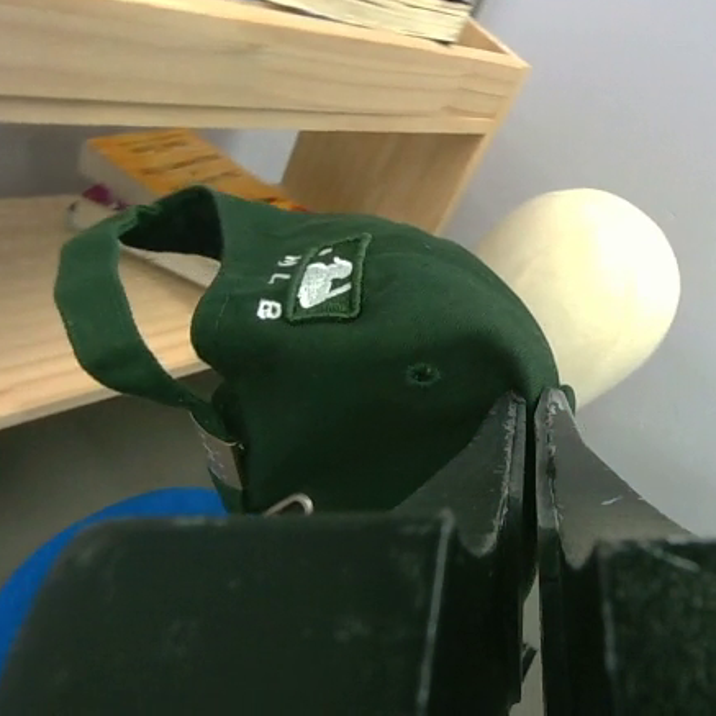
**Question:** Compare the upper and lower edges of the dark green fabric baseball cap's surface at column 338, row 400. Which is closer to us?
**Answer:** The upper edge.

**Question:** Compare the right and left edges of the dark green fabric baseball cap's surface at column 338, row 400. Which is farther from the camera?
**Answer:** The left edge.

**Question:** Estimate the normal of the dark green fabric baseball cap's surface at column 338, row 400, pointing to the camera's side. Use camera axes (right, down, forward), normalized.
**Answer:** [-0.39, 0.33, -0.86]

